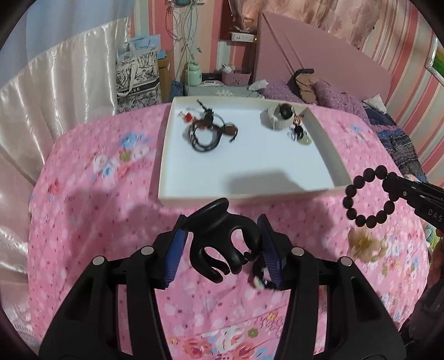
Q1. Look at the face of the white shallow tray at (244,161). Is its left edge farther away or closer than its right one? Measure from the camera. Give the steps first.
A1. Normal (right, down, forward): x=0.10, y=-0.52, z=-0.85
Result: closer

